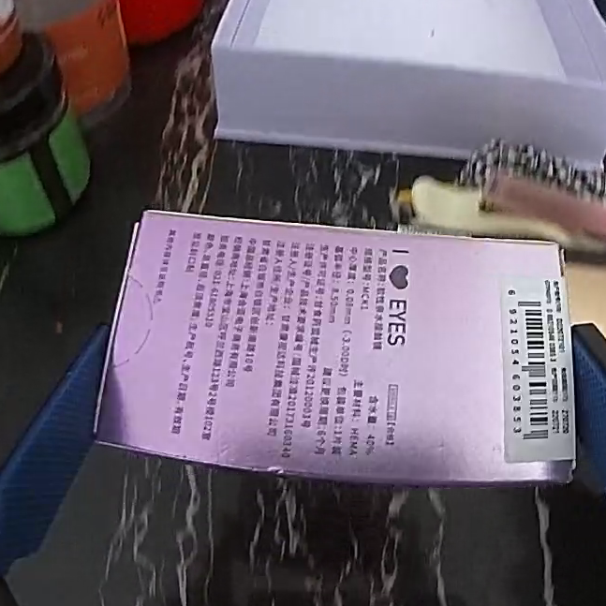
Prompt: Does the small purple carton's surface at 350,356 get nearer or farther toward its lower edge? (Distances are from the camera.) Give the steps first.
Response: Normal (right, down, forward): [-0.04, -0.30, -0.95]
Result: Nearer

